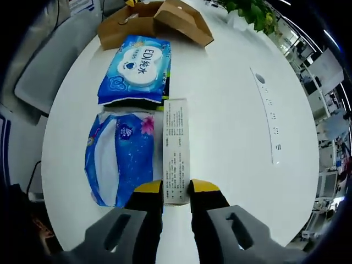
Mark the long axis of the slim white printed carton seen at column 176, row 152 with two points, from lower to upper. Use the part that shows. column 176, row 206 and column 176, row 98
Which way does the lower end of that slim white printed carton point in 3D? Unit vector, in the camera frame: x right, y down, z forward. x=0.00, y=0.97, z=-0.23
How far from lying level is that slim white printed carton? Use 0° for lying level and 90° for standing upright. 2 degrees.
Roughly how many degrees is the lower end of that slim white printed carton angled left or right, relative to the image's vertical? 0 degrees.
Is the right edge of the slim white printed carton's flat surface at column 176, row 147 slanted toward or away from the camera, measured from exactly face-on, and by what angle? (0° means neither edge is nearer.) 0 degrees.
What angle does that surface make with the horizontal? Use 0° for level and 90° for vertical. 6 degrees.
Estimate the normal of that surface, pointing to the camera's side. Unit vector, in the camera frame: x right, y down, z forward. x=0.00, y=-0.23, z=-0.97
